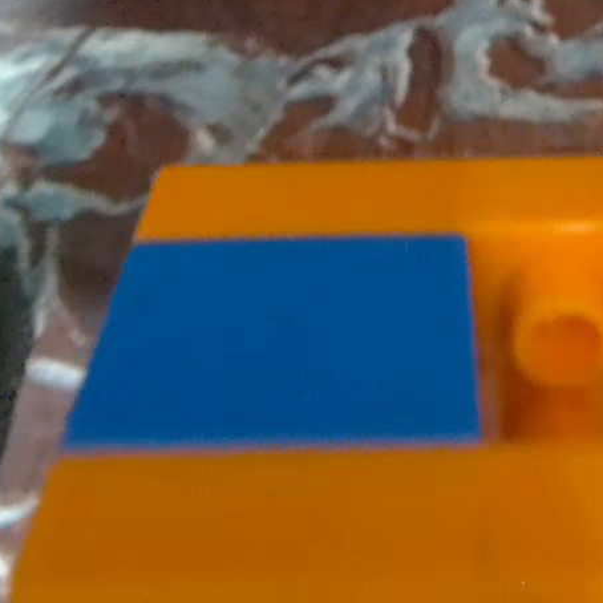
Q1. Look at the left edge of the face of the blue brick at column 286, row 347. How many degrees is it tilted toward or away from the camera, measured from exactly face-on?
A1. 6° away from the camera.

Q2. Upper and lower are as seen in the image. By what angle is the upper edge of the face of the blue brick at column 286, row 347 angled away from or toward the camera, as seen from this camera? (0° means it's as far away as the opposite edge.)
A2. 37° away from the camera.

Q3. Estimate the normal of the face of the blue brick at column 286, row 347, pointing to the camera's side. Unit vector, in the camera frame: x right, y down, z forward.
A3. x=-0.08, y=-0.63, z=-0.78

